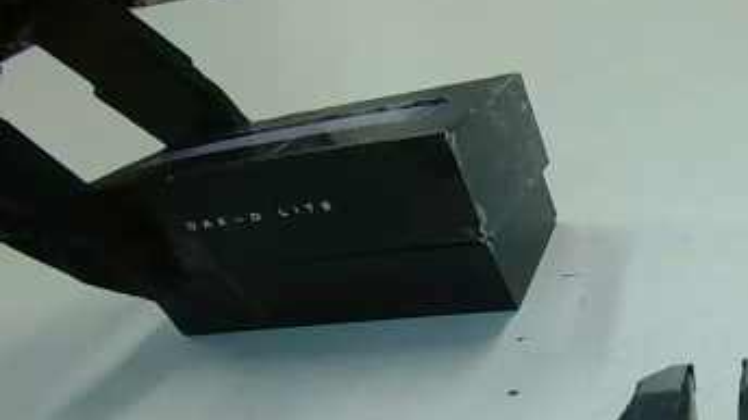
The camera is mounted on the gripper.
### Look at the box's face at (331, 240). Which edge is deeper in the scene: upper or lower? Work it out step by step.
Normal (right, down, forward): [-0.46, 0.42, -0.78]
Result: Lower.

